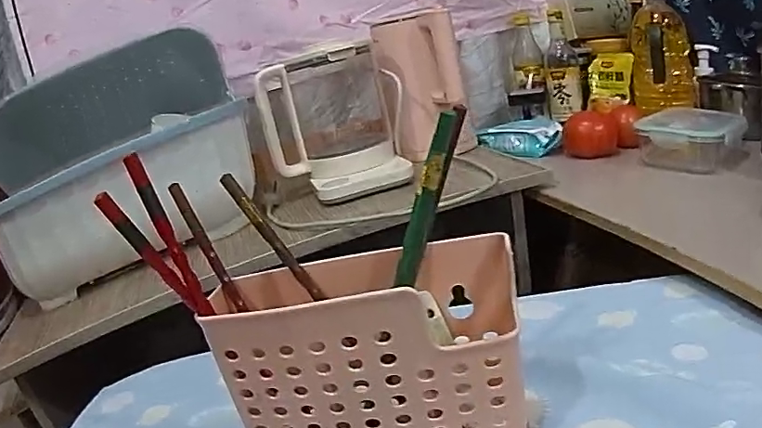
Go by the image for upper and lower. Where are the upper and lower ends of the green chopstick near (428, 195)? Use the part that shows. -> (455, 103) and (402, 288)
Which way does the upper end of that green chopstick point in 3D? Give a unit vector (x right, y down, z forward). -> (0.19, -0.87, -0.45)
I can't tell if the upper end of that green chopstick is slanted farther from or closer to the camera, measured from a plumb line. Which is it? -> closer
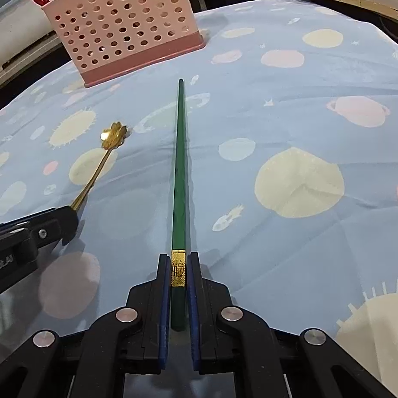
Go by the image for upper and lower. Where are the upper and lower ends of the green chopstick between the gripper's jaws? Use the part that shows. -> (181, 78) and (178, 330)
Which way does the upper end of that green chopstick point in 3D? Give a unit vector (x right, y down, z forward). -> (-0.04, -0.75, 0.66)
